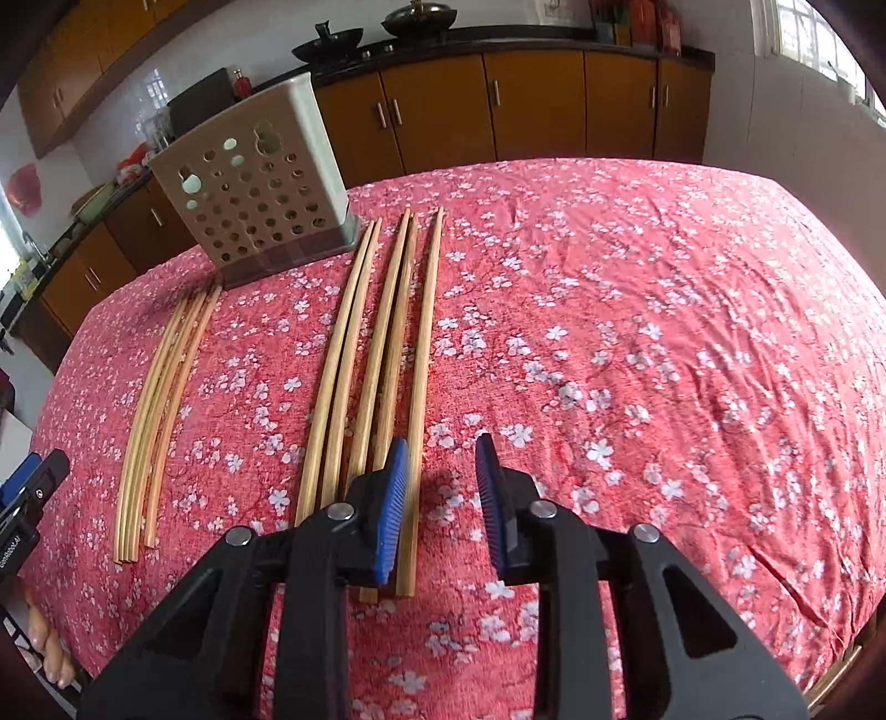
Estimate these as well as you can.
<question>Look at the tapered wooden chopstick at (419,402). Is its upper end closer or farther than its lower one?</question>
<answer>farther</answer>
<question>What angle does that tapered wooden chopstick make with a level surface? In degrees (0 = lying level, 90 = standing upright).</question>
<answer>1°</answer>
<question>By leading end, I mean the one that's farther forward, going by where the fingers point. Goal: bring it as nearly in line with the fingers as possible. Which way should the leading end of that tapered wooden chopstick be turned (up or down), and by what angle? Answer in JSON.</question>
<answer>{"turn": "down", "degrees": 39}</answer>
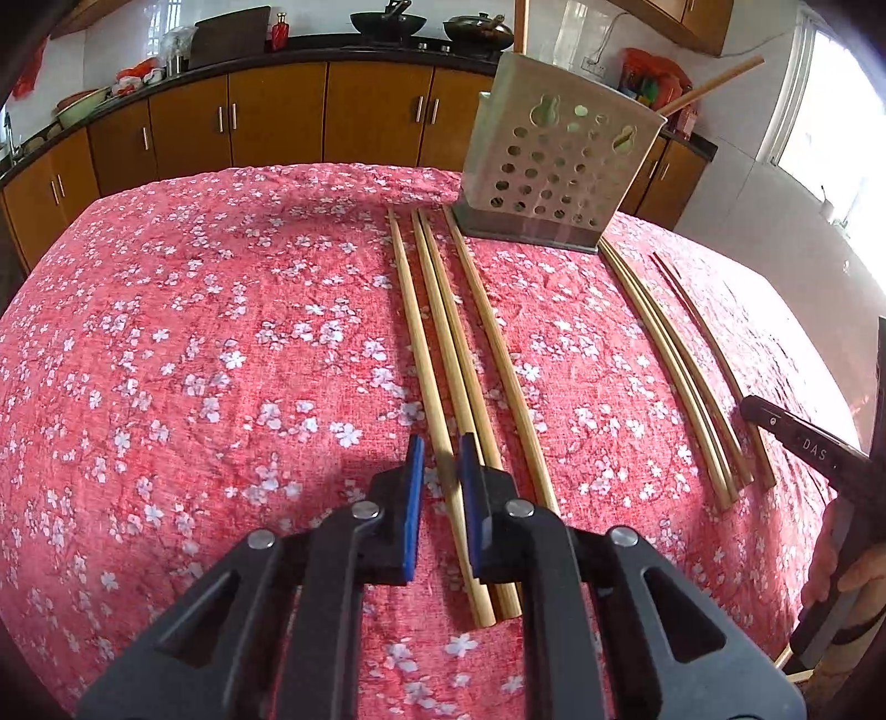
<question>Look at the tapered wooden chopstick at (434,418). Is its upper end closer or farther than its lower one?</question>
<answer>farther</answer>
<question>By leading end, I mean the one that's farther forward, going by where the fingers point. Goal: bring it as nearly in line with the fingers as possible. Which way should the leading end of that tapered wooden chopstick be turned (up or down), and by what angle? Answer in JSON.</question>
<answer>{"turn": "down", "degrees": 39}</answer>
